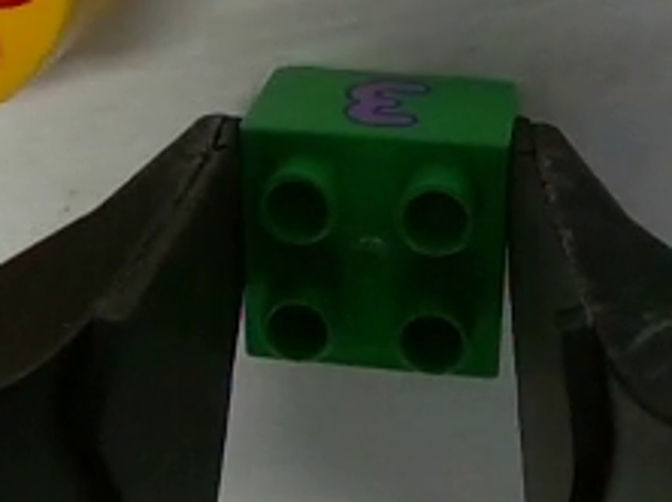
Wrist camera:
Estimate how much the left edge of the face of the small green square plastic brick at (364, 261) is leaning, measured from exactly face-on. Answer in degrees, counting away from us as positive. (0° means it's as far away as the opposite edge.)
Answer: 10
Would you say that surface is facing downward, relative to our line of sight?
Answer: Yes.
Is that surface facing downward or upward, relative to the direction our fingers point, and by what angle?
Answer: 36° up.
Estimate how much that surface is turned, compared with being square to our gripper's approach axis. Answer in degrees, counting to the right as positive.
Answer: -8
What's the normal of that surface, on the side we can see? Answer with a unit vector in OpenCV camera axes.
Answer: x=-0.18, y=0.43, z=-0.88
